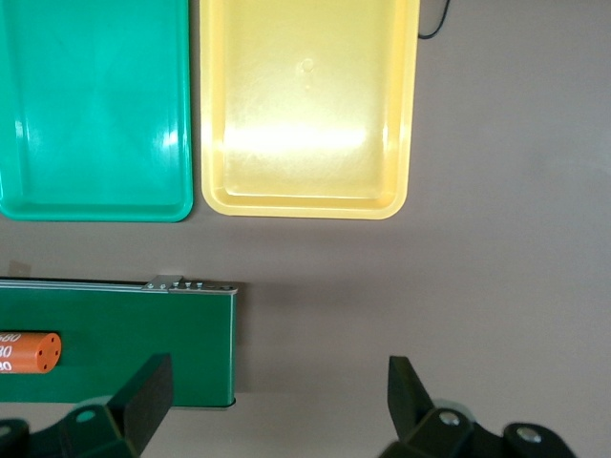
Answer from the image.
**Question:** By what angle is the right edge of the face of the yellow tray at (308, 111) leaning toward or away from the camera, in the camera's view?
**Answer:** Away by 2°.

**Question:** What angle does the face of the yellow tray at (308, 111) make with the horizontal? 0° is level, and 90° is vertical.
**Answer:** 1°.

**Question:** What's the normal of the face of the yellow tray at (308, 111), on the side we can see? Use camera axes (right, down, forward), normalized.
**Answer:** x=0.03, y=0.16, z=-0.99

